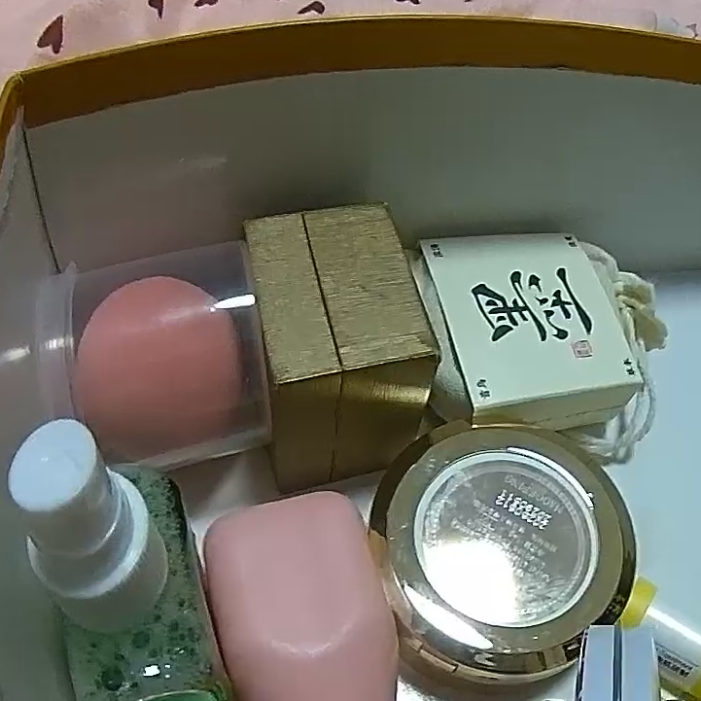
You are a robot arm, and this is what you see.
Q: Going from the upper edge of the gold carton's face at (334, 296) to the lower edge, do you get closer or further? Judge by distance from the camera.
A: Closer.
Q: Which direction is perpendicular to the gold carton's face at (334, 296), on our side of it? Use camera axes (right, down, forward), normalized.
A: (0.06, -0.57, -0.82)
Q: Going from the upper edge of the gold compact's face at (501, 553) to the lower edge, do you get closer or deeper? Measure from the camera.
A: Closer.
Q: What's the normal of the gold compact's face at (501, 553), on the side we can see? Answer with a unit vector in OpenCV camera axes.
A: (0.06, -0.56, -0.83)
